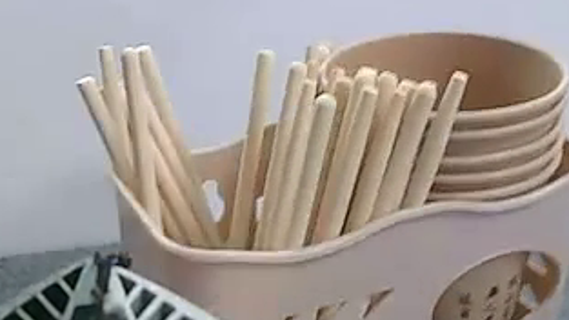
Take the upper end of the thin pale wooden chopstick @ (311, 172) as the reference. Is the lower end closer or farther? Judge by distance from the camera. Farther
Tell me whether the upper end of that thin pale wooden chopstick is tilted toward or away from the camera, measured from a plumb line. Away
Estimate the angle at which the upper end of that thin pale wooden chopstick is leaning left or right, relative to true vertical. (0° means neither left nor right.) Right by 11 degrees
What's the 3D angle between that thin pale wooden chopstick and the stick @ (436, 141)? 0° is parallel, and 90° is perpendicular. 6 degrees
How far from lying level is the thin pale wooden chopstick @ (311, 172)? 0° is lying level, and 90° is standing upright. 76 degrees
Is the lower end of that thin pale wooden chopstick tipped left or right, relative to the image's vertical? Left
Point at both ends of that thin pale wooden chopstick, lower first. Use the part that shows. (293, 249) and (329, 95)
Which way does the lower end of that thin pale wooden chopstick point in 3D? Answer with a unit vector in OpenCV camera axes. x=-0.21, y=0.93, z=0.29
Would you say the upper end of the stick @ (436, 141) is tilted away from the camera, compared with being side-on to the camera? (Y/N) N
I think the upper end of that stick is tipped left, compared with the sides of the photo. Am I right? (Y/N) N
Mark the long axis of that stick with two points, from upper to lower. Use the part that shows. (461, 71) and (411, 209)
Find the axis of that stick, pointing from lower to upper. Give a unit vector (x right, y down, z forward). x=0.25, y=-0.89, z=-0.38
